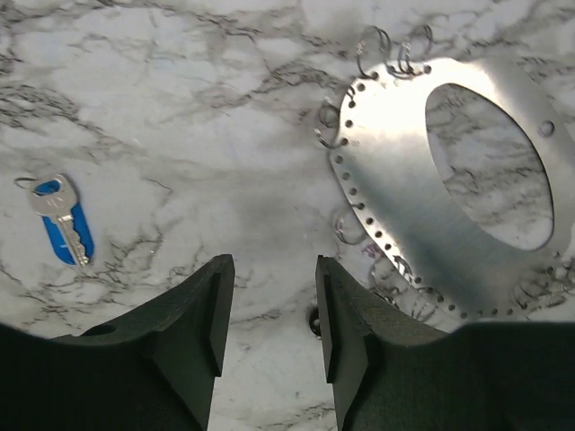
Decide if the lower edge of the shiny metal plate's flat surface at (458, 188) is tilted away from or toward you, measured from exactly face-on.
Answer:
away from me
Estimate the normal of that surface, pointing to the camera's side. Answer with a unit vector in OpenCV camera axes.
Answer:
[0.03, 0.21, -0.98]
